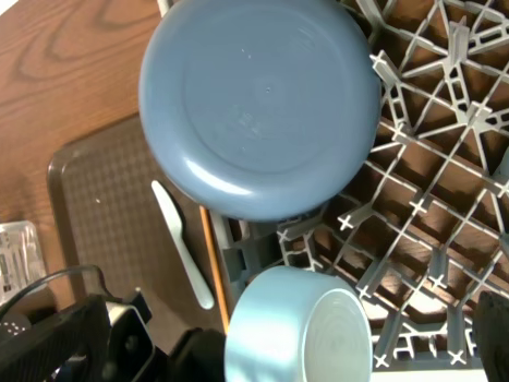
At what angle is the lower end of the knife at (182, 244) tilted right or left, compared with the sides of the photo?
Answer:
22° right
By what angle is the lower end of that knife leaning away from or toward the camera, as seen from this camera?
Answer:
5° toward
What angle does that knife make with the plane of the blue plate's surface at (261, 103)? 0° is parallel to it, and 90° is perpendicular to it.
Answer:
13°
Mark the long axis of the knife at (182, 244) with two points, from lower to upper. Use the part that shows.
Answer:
(208, 309) and (156, 180)
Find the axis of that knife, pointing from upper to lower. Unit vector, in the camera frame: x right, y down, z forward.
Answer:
x=0.39, y=0.91, z=-0.14
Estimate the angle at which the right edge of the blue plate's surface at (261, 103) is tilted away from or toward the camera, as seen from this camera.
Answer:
1° away
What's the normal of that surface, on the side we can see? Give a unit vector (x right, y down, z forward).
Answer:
x=0.01, y=0.09, z=-1.00
